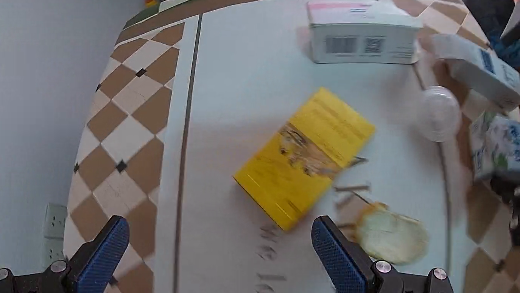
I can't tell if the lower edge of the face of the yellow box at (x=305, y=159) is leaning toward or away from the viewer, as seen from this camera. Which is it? Toward the viewer
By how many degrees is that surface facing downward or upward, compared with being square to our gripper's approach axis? 34° upward
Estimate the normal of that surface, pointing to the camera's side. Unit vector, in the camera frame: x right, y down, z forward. x=-0.16, y=-0.32, z=-0.93
